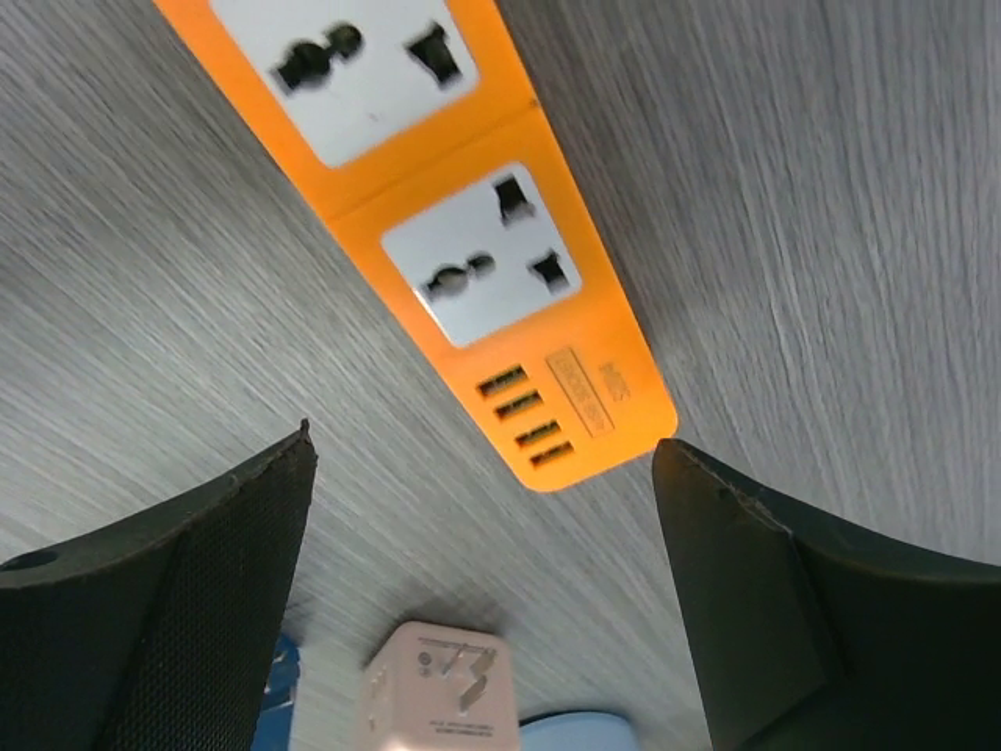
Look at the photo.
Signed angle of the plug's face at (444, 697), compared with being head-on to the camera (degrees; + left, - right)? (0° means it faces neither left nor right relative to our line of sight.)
-26
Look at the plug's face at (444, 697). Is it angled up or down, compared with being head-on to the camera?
up
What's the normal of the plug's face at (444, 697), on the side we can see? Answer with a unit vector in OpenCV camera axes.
(0.46, -0.74, -0.49)
